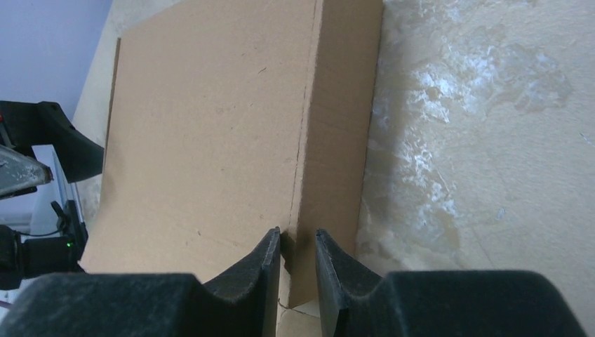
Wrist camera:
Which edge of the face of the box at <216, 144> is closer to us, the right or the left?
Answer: The right edge.
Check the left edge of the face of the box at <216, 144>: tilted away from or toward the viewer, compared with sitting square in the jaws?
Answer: Away from the viewer.
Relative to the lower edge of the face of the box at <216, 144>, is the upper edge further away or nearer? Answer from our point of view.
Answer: Further away.
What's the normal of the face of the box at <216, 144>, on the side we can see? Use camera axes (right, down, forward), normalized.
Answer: [-0.64, -0.10, -0.77]
